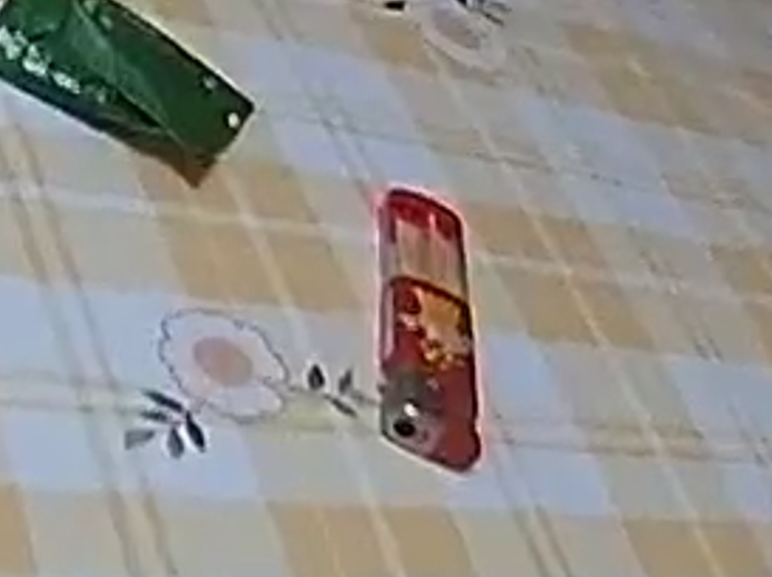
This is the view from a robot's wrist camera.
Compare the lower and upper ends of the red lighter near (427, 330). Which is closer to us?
Lower.
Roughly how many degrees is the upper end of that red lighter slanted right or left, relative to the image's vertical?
3 deg left.
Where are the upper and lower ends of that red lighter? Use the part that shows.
(417, 189) and (434, 472)
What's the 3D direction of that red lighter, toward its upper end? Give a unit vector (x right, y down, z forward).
[-0.03, -0.62, 0.79]
